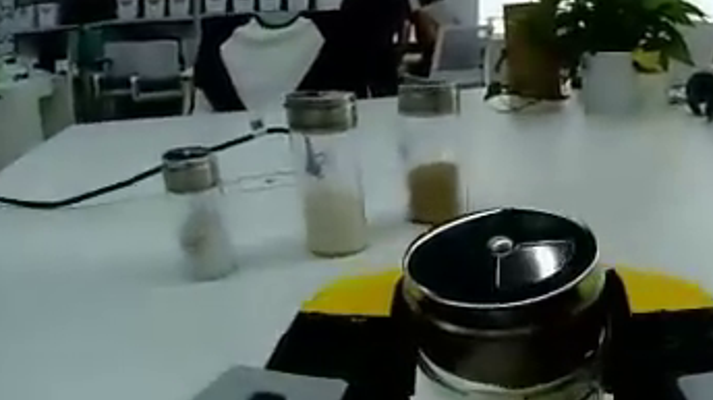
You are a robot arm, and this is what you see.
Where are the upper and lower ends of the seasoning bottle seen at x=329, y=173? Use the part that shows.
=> x=321, y=90 and x=342, y=255
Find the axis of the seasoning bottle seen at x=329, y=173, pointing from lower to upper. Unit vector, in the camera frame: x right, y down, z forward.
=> (-0.11, -0.93, -0.35)
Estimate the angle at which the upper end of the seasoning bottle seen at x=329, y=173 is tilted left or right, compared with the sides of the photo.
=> left by 7 degrees
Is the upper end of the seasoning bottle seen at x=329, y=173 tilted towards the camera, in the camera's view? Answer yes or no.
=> yes
